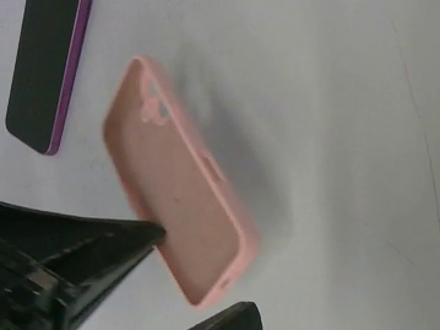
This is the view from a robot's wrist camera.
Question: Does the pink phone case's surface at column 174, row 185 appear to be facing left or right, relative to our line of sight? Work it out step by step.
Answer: Normal (right, down, forward): x=-0.77, y=-0.01, z=-0.63
Result: left

